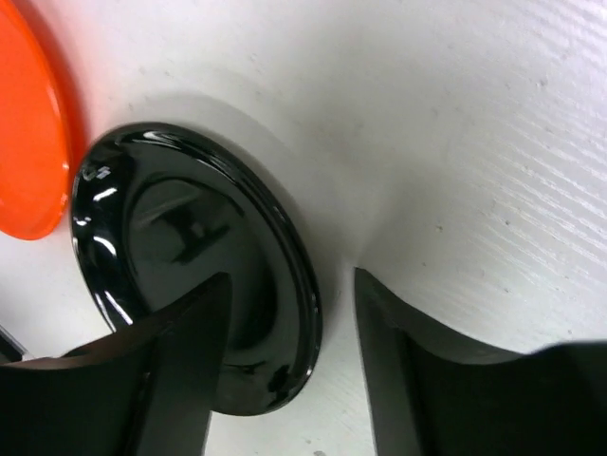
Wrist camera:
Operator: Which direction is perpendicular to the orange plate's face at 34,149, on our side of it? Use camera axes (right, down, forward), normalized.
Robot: x=-0.46, y=0.30, z=-0.84
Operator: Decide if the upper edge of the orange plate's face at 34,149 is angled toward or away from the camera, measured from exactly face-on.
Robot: toward
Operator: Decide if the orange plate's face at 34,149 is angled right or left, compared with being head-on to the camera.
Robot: left
